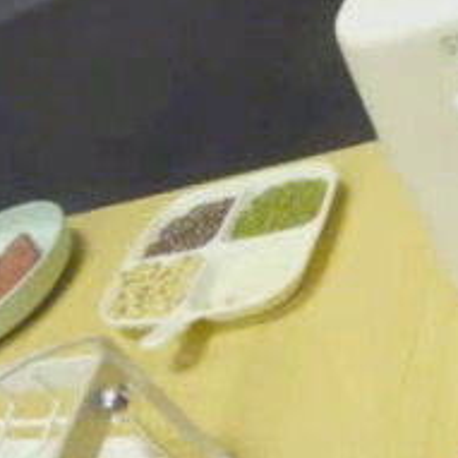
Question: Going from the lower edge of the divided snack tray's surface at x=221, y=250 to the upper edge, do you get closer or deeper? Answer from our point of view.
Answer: Deeper.

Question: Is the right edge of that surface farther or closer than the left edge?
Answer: Closer.

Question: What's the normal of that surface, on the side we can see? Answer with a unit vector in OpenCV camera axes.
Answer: (-0.46, -0.78, -0.42)

